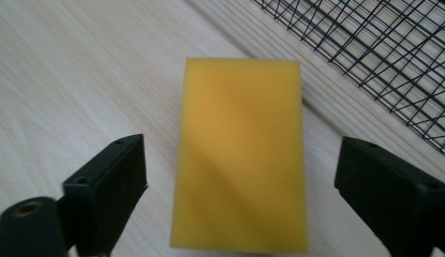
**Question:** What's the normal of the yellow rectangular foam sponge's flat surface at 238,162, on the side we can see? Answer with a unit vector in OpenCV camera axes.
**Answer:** [-0.01, -0.22, -0.98]

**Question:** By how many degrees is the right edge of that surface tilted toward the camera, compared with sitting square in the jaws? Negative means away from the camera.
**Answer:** 2

